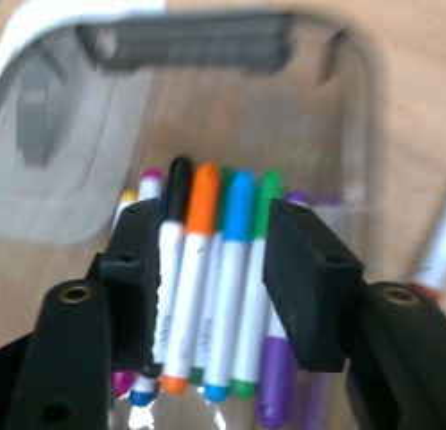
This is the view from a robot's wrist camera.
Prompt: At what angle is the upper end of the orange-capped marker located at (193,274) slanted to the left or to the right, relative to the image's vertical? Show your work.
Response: Ends: upper (210,163); lower (173,394)
Result: 9 degrees right

